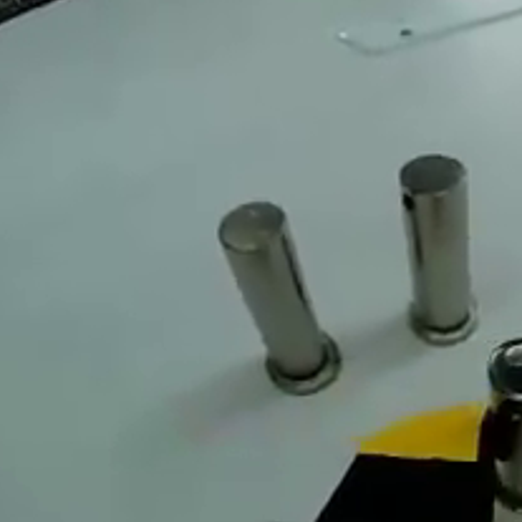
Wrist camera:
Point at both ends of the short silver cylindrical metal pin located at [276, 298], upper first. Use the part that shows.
[244, 204] and [314, 390]
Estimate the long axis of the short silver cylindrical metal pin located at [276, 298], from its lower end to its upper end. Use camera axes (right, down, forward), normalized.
(-0.26, -0.74, -0.63)
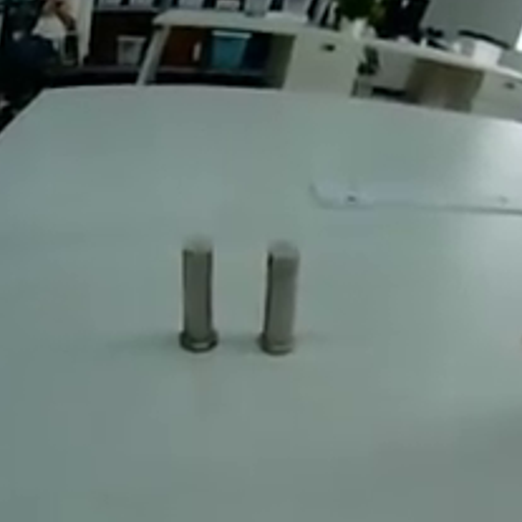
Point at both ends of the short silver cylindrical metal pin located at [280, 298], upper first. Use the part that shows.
[285, 243] and [278, 354]
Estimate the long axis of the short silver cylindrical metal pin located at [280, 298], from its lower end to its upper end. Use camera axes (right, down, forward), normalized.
(0.05, -0.90, -0.44)
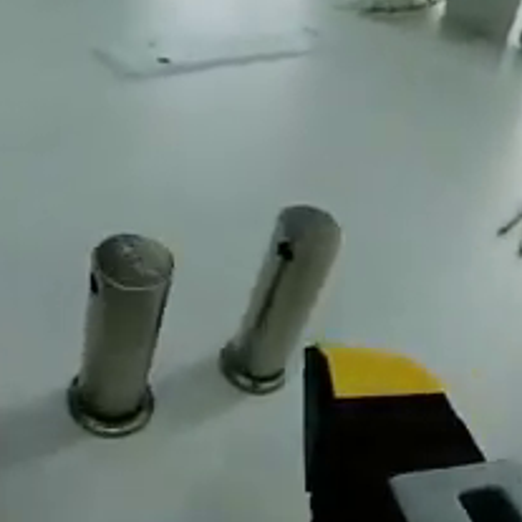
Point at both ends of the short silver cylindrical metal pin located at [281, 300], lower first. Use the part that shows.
[242, 390] and [316, 208]
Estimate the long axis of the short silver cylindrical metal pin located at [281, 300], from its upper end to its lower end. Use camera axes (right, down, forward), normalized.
(-0.24, 0.75, 0.61)
